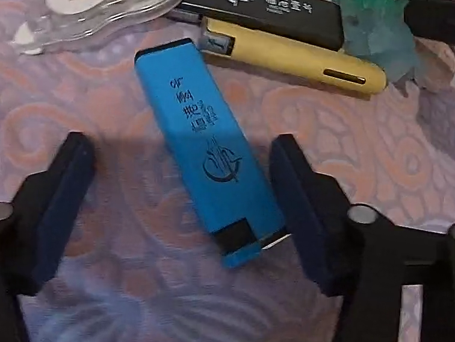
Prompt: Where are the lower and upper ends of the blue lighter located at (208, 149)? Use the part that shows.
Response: (261, 254) and (156, 43)

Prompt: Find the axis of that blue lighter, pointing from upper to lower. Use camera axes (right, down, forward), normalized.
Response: (0.45, 0.89, -0.11)

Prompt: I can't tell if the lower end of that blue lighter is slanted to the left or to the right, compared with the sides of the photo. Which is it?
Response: Right

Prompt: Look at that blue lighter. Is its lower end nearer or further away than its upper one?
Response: Nearer

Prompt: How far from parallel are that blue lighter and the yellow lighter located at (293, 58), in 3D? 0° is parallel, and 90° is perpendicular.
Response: 56°

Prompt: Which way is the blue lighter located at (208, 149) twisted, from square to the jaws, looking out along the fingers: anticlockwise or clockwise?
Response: Anticlockwise

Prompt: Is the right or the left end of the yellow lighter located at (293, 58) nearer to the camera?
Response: Left

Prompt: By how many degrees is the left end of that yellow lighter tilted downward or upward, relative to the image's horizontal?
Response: 16° up

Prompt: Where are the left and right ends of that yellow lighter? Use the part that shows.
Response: (200, 32) and (386, 85)

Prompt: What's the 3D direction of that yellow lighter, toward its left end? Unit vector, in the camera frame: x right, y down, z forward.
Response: (-0.94, -0.19, -0.29)

